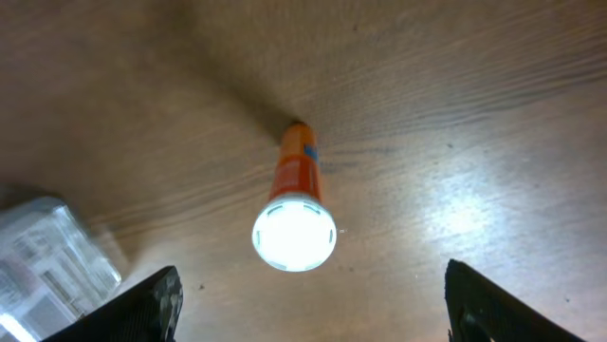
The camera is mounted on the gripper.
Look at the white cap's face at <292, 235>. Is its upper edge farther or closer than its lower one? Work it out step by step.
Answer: Normal (right, down, forward): x=-0.02, y=0.34, z=-0.94
Result: closer
